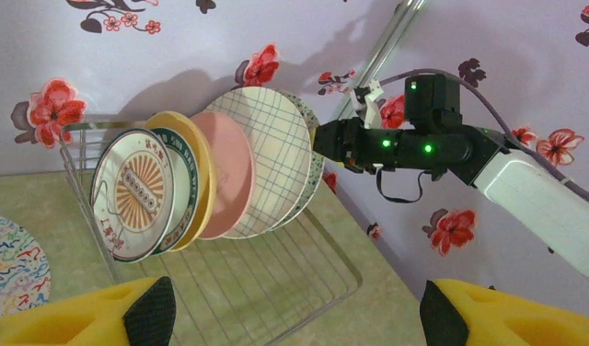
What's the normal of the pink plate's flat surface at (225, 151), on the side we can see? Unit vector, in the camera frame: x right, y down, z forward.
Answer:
[-0.53, 0.14, -0.84]
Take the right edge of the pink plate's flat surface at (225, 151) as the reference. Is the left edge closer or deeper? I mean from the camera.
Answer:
deeper
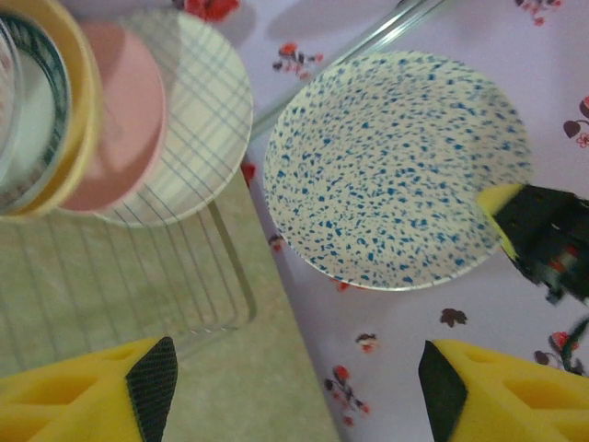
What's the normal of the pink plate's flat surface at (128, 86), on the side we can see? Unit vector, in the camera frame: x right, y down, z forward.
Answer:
[-0.31, 0.16, -0.94]
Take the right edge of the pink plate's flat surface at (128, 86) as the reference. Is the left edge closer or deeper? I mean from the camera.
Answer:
deeper
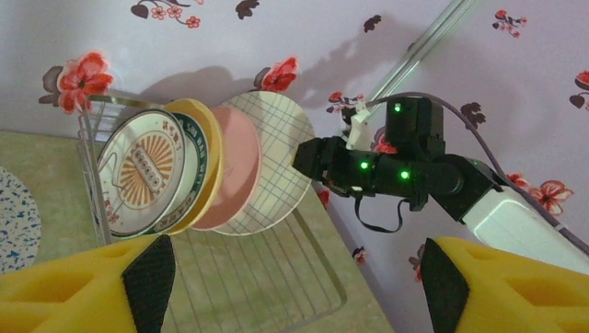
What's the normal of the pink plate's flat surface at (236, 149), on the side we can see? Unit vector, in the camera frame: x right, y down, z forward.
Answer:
[-0.50, -0.01, -0.86]
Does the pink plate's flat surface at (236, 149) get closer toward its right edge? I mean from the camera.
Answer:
yes
